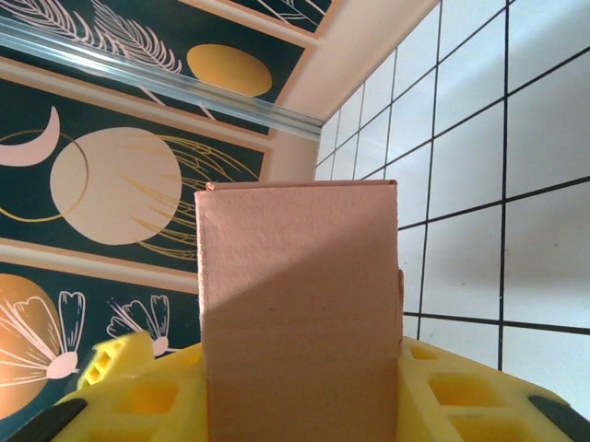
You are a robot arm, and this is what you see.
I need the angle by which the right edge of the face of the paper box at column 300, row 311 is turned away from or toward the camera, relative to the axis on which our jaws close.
4 degrees away.

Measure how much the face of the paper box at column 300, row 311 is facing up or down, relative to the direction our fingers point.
24 degrees up.

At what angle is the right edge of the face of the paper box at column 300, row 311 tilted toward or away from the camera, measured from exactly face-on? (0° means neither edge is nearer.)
4 degrees away.

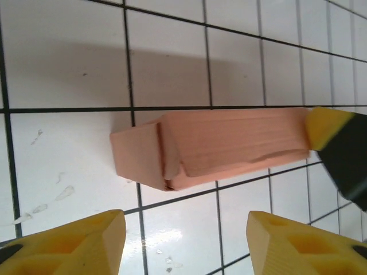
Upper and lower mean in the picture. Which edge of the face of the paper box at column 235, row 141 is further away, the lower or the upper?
Upper.

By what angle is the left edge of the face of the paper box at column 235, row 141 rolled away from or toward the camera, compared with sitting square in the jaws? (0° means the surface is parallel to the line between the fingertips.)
27 degrees toward.

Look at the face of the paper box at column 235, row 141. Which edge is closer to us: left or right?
Left.

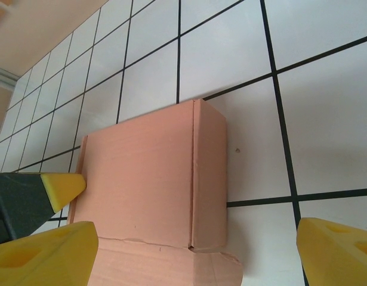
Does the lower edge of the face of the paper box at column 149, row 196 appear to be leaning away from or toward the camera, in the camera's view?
Toward.

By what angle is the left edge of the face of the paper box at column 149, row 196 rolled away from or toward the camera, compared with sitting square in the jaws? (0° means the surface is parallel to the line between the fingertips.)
35 degrees away.

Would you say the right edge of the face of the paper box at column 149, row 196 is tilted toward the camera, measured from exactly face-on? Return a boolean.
True

